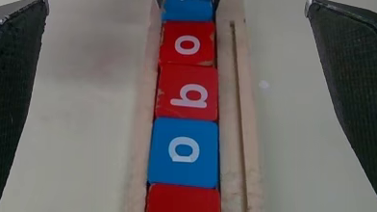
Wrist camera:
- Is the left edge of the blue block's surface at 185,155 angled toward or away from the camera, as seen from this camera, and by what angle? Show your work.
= Normal (right, down, forward): (-0.03, -0.47, -0.88)
Result: 2 degrees away
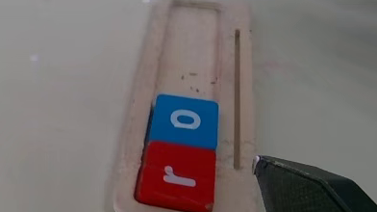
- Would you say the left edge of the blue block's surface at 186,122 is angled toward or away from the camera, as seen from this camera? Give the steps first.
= Normal (right, down, forward): (0.16, -0.69, -0.71)
Result: toward
